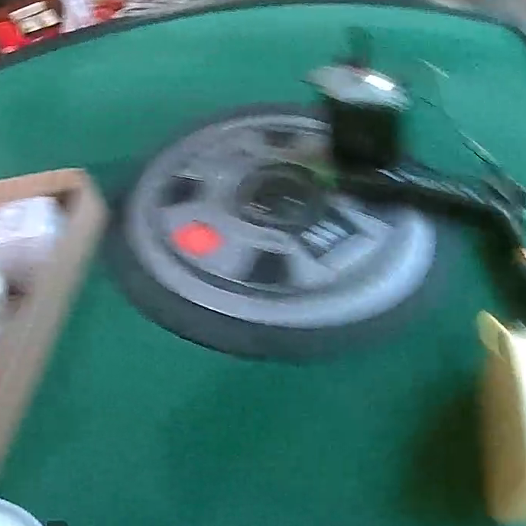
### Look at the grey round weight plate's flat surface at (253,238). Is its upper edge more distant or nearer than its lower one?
More distant.

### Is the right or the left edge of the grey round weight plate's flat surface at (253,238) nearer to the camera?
Right.

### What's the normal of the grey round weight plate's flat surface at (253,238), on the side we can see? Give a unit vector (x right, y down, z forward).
(-0.10, -0.68, -0.72)

